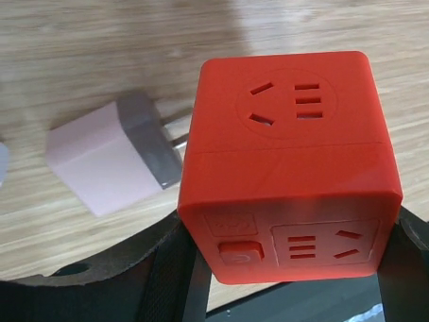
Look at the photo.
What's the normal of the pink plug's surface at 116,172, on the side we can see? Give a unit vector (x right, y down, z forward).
x=0.25, y=0.59, z=-0.77

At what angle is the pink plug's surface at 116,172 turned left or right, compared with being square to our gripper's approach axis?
25° right

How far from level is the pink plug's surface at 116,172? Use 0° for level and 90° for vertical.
4°

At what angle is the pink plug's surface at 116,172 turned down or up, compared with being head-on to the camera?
38° down

